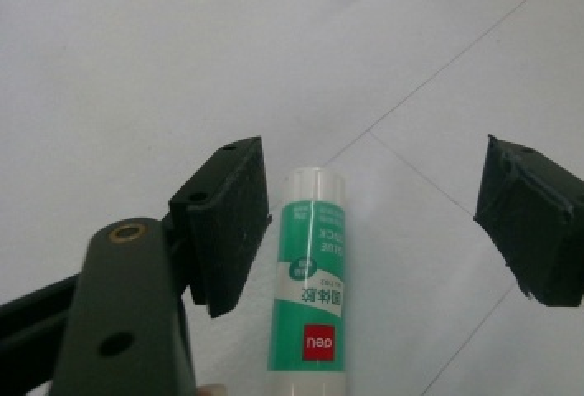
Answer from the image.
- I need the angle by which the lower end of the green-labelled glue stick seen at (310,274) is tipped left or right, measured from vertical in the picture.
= 3 degrees left
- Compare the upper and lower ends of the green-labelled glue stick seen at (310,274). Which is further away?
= upper
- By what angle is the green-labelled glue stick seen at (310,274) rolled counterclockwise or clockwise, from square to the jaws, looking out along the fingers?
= 0 degrees
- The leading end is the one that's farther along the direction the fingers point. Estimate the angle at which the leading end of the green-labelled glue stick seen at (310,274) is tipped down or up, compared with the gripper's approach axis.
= 46 degrees up
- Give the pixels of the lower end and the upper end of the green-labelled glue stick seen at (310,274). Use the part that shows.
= (305,395) and (315,167)
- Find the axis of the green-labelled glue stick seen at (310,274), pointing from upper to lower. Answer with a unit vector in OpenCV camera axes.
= (-0.07, 0.90, -0.44)
